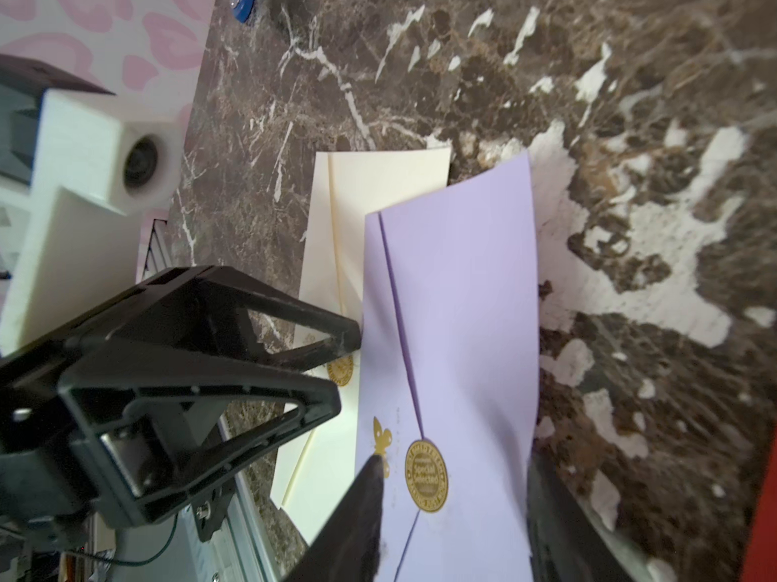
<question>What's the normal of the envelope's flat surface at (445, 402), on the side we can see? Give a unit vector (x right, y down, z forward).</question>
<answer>(-0.75, -0.04, -0.66)</answer>
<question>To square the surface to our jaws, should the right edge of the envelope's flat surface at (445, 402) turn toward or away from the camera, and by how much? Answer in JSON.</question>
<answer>{"turn": "away", "degrees": 37}</answer>
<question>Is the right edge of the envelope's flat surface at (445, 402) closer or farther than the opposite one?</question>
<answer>closer</answer>
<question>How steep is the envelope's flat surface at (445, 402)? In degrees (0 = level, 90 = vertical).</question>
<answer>0 degrees</answer>
